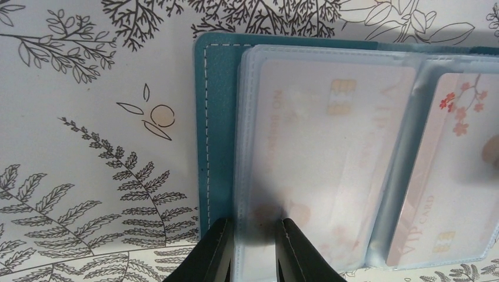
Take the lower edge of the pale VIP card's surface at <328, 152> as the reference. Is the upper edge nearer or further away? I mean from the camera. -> nearer
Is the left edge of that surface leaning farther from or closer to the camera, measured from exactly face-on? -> closer to the camera
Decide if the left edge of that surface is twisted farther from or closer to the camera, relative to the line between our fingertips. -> closer to the camera
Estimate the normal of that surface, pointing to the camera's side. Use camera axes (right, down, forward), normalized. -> (0.18, 0.36, -0.91)
